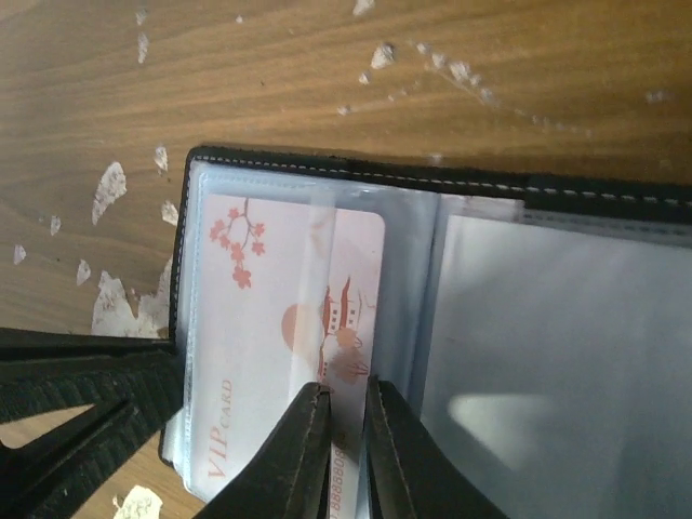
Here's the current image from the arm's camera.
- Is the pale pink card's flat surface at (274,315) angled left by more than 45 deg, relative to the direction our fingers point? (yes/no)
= No.
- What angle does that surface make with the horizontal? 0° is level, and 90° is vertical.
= 2 deg.
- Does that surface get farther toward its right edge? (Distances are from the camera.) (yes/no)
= No.
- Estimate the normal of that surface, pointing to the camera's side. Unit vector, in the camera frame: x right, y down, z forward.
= (-0.52, 0.03, -0.85)
